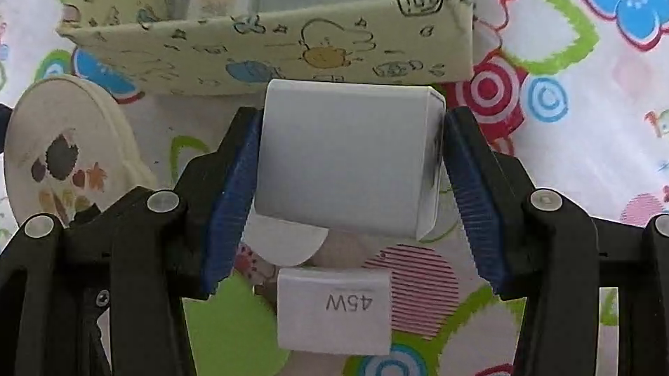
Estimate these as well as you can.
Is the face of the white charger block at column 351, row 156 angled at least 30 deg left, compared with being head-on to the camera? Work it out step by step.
Normal (right, down, forward): [-0.36, 0.10, -0.93]
Result: no
